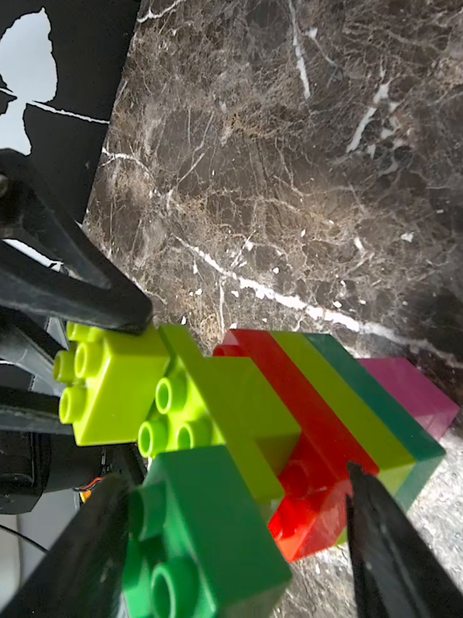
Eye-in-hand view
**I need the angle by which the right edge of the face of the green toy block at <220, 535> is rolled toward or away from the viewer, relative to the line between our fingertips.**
20° away from the viewer

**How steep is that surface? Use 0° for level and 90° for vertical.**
87°

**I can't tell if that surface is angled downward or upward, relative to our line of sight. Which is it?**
Upward

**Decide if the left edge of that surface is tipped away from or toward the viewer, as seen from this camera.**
Toward the viewer

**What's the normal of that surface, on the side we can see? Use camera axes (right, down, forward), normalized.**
(0.34, -0.83, -0.44)

